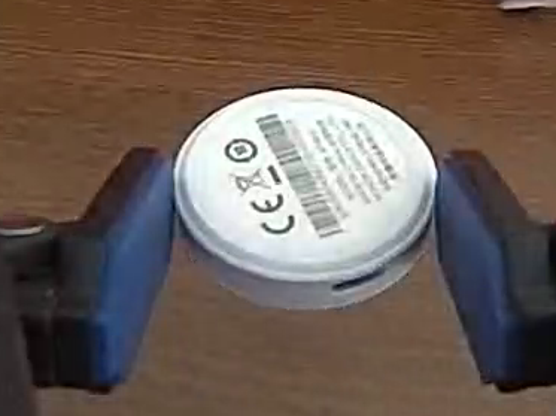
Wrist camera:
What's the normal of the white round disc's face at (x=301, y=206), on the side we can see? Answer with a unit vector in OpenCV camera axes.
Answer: (-0.07, -0.63, -0.78)
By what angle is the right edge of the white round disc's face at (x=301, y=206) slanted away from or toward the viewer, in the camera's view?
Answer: Toward by 4 degrees
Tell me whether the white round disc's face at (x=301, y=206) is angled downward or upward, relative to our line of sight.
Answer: Up
